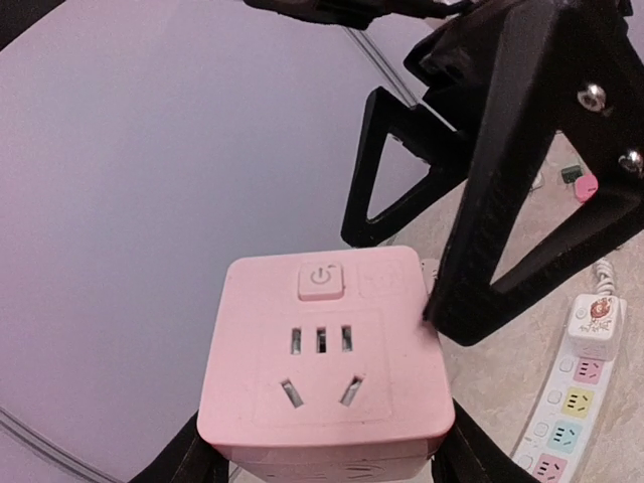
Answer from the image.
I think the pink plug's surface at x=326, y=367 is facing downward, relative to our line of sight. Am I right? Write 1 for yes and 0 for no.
0
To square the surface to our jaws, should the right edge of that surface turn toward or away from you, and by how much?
turn it 3 degrees away from me
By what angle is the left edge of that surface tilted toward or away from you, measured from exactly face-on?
4 degrees away
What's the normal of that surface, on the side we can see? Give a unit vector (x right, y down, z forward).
[-0.07, -0.70, -0.71]
